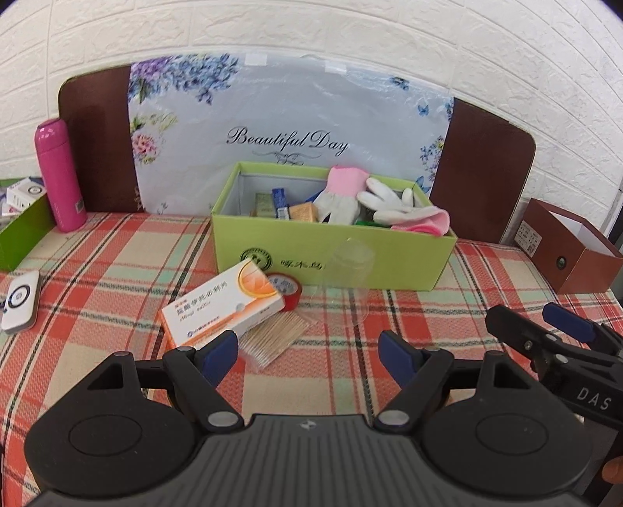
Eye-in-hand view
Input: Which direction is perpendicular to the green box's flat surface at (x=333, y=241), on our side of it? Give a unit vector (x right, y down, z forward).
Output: x=0.04, y=0.64, z=-0.77
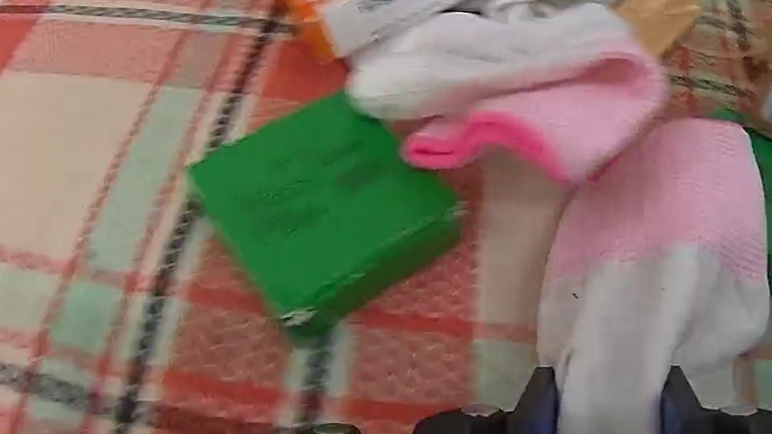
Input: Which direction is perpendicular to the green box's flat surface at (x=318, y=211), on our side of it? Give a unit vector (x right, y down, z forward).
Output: x=-0.03, y=-0.59, z=-0.81
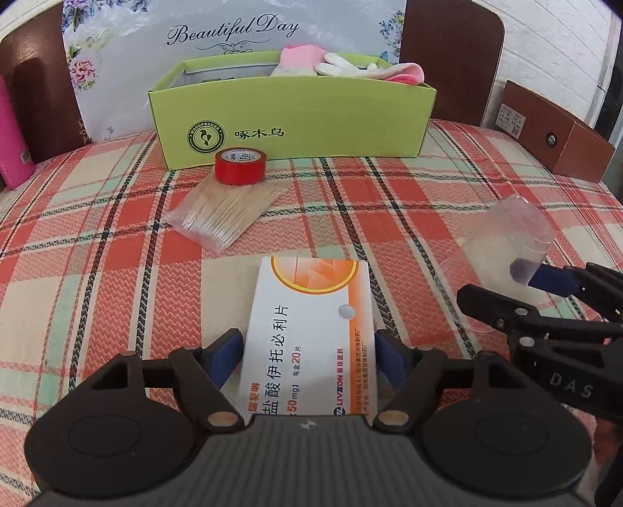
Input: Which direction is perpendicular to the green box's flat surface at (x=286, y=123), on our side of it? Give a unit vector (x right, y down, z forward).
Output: x=0.19, y=0.76, z=-0.62
